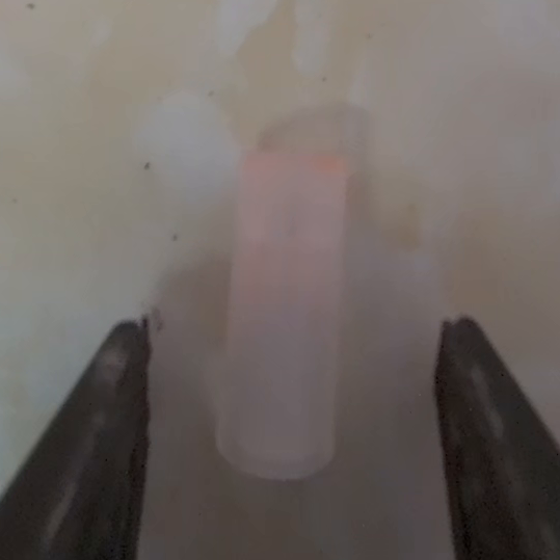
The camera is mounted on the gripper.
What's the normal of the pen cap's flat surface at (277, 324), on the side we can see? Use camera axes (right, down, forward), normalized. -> x=0.01, y=0.13, z=-0.99
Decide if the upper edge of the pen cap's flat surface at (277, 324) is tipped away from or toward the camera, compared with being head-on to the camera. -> toward the camera
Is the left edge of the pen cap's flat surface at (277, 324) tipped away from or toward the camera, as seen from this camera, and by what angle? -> toward the camera by 1 deg
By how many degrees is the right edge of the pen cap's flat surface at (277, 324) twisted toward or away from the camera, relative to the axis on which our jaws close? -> away from the camera by 1 deg
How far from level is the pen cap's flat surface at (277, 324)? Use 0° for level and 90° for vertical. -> 0 deg
